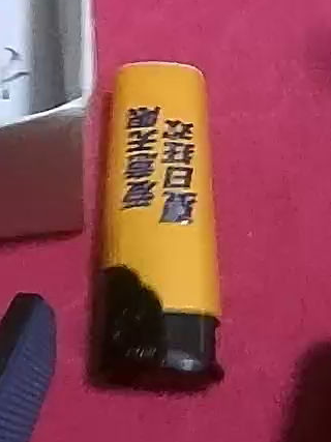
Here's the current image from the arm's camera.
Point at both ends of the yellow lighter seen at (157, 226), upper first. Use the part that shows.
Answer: (154, 61) and (162, 390)
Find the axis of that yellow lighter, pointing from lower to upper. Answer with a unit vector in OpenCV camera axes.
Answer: (-0.03, -0.87, 0.49)
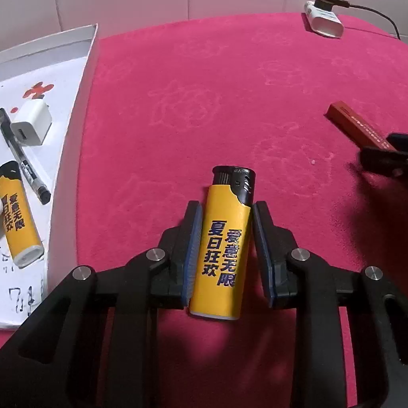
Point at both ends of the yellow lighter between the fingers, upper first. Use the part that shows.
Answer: (234, 165) and (215, 319)
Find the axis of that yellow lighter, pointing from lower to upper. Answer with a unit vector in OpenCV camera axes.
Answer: (0.16, -0.91, 0.38)
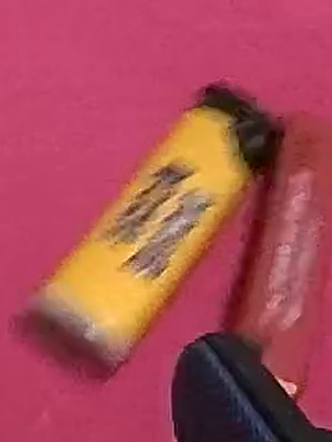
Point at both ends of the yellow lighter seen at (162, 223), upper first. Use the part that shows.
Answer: (247, 98) and (72, 344)
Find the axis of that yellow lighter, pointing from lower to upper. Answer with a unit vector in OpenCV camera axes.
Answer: (0.47, -0.64, 0.61)
